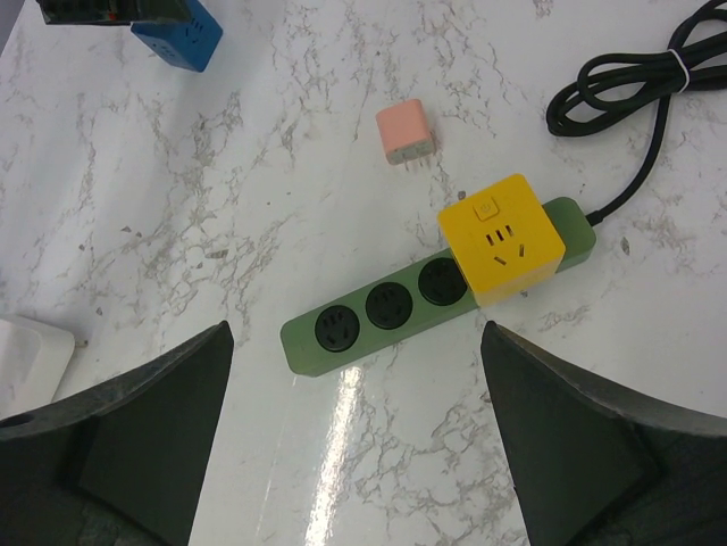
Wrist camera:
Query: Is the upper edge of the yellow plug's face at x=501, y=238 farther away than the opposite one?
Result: Yes
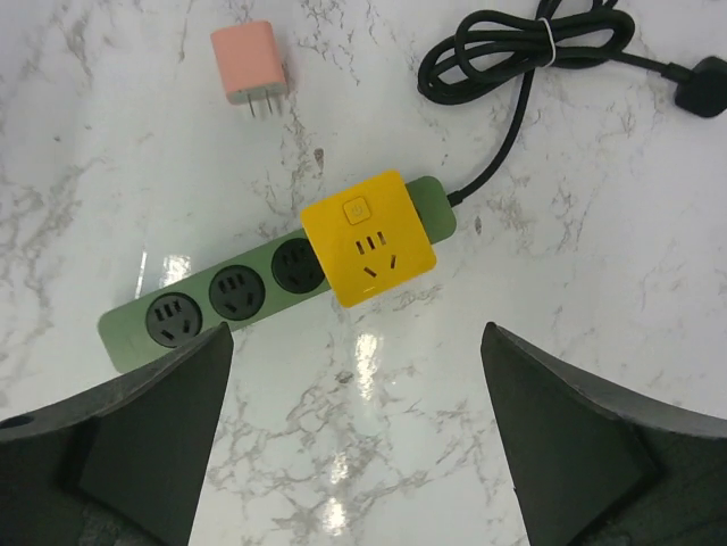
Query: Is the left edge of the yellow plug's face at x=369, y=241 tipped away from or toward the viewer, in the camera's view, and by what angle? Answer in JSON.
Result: {"direction": "toward", "degrees": 6}
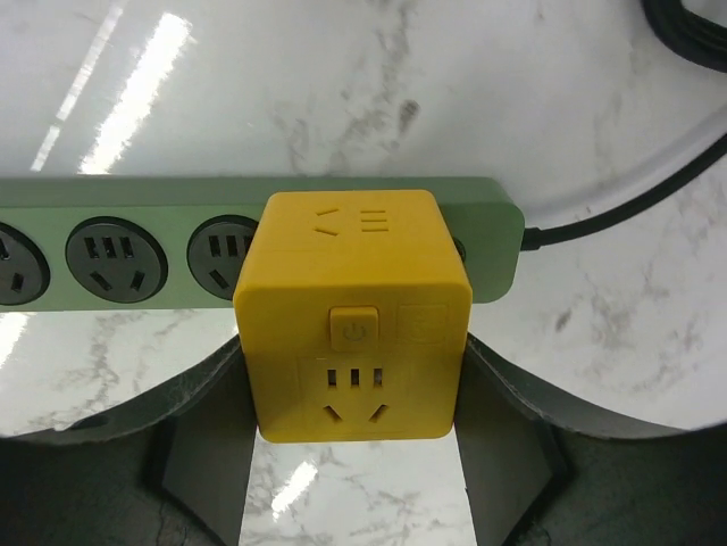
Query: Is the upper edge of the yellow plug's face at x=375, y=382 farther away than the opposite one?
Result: No
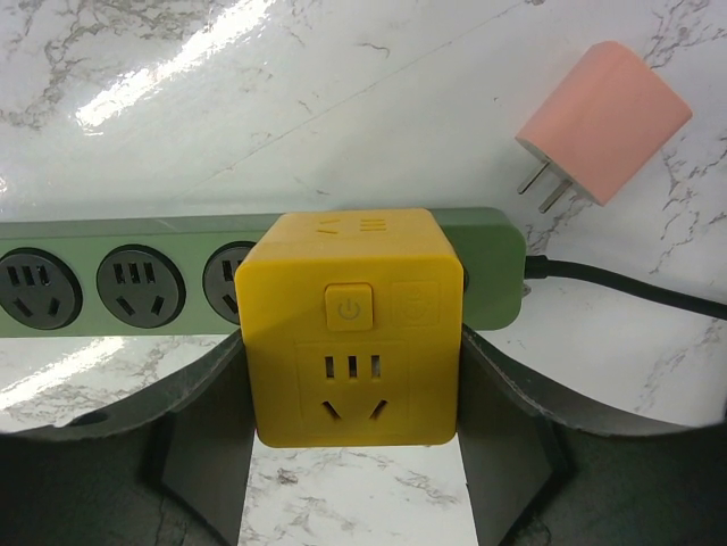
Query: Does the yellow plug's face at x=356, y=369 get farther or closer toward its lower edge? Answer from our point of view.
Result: Farther
